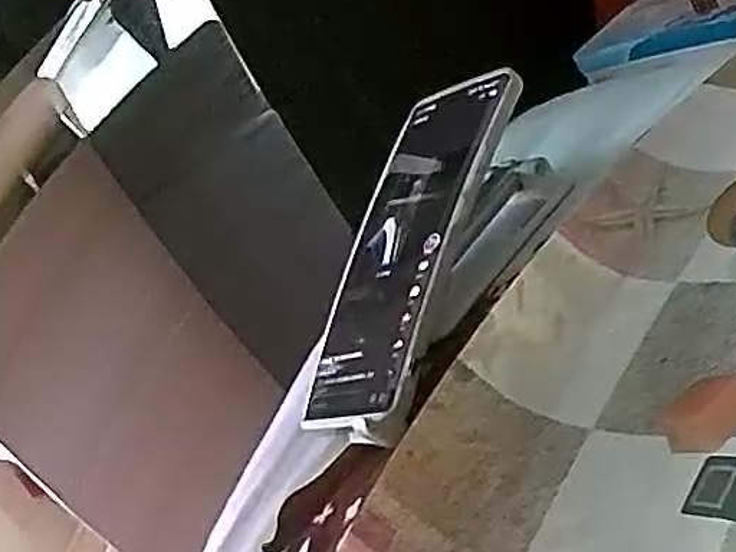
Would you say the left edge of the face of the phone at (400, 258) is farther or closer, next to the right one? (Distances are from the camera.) Farther.
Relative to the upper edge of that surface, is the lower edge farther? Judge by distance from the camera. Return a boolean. False
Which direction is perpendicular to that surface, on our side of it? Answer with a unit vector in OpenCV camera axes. (-0.76, -0.42, -0.50)
